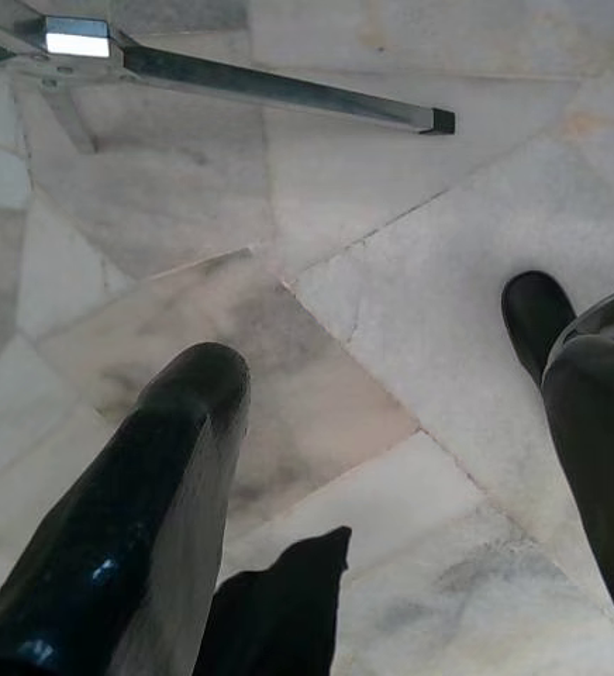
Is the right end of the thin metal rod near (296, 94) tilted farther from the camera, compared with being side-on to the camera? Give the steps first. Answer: Ends: right (455, 126); left (122, 60)
Axis, left to right (right, down, forward): x=0.76, y=-0.14, z=0.64
Result: Yep
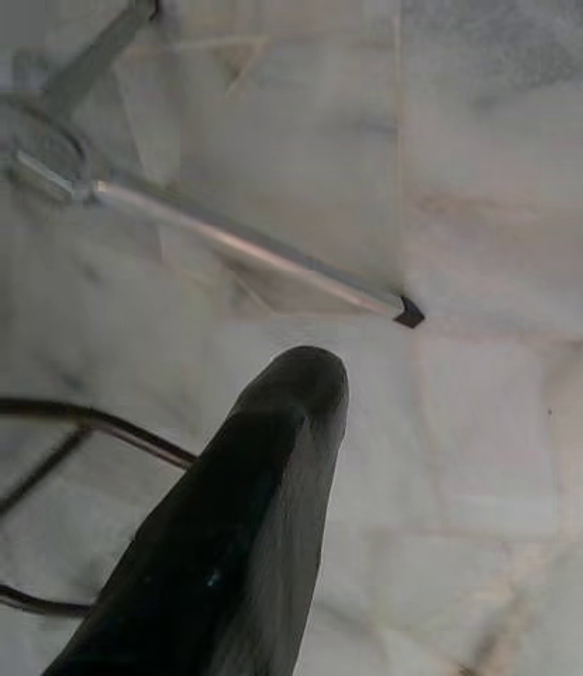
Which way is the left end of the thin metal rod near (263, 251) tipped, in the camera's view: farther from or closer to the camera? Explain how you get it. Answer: Ends: left (95, 176); right (404, 313)
Axis, right to left (right, down, forward): x=-0.81, y=-0.28, z=-0.52
Result: Closer
